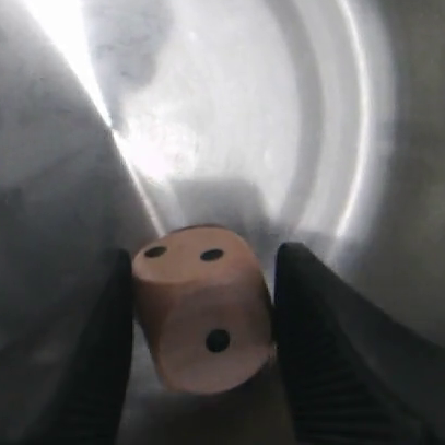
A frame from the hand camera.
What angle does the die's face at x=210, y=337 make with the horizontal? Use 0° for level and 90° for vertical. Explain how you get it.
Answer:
Normal (right, down, forward): x=0.26, y=0.32, z=-0.91
Up: x=0.28, y=0.25, z=-0.93
Result: 4 degrees
